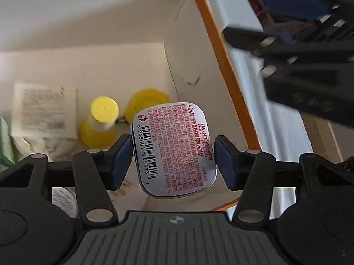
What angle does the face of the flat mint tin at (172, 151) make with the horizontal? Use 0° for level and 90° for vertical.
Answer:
20°
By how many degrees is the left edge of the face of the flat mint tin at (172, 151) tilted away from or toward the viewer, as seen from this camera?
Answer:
toward by 4°
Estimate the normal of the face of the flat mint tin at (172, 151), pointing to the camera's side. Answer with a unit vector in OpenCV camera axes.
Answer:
[0.08, -0.11, -0.99]
